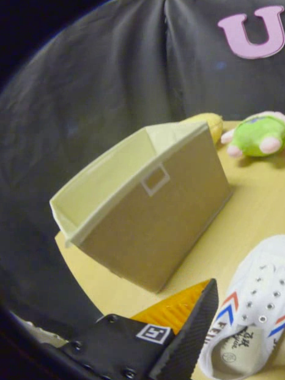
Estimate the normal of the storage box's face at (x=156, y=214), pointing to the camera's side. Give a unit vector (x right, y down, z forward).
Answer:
[0.54, 0.16, -0.83]
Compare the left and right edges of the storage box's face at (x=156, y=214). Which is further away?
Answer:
the right edge
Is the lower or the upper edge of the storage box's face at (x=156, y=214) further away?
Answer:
the lower edge
